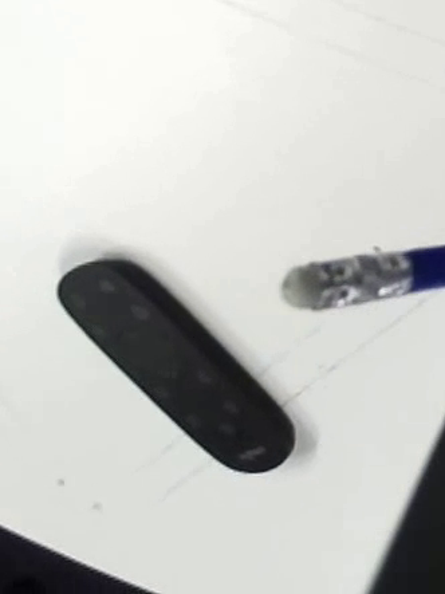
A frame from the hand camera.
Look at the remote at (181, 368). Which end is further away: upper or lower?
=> The lower end
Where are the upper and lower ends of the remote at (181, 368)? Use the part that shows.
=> (79, 265) and (277, 465)
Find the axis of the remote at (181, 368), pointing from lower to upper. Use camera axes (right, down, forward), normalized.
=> (-0.62, -0.77, -0.14)
